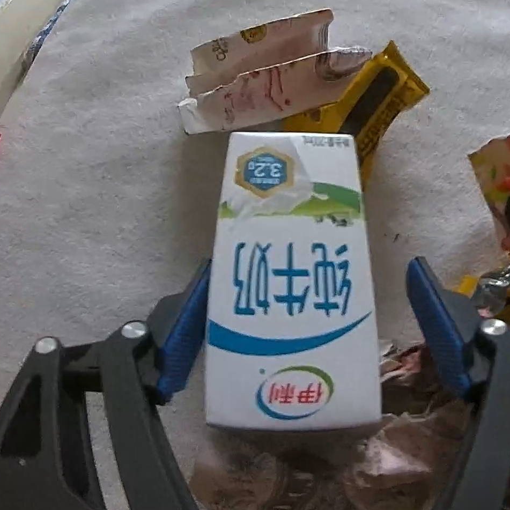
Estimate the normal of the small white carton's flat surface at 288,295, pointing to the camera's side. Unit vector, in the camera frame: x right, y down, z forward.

(-0.10, -0.38, -0.92)

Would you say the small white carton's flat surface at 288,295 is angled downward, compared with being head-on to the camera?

Nope.

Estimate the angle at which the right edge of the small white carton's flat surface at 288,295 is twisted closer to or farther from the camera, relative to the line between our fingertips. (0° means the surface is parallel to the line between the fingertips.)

Farther by 3 degrees.

